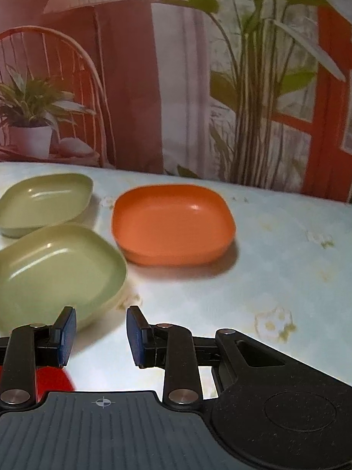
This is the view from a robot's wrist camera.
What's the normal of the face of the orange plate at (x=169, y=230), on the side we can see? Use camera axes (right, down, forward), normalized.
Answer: (0.08, -0.75, -0.65)
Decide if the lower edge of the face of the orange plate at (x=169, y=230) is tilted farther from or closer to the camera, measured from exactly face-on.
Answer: Closer
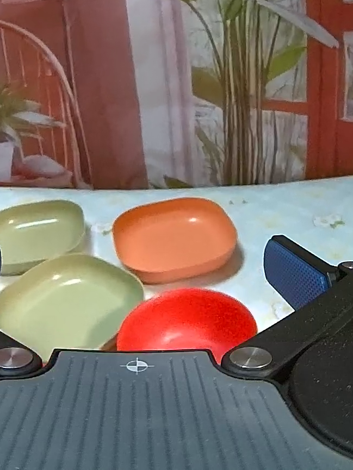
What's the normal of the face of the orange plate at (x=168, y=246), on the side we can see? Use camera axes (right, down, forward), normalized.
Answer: (0.01, -0.78, -0.62)
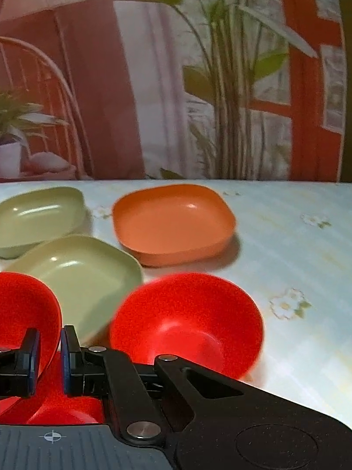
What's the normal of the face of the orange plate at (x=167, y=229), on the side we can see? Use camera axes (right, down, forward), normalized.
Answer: (0.04, -0.79, -0.61)
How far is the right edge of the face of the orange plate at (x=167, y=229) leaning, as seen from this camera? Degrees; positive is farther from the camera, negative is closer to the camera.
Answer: 2
